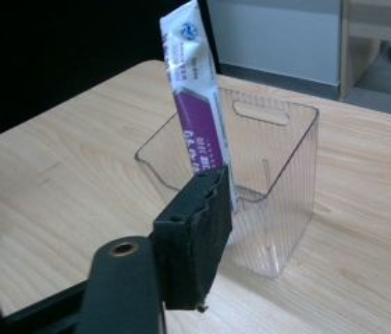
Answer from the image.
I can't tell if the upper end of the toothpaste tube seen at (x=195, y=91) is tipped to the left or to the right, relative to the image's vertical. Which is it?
left
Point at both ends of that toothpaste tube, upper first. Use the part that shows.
(x=175, y=1) and (x=213, y=170)
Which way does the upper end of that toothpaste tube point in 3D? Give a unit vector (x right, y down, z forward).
(-0.22, -0.97, -0.12)
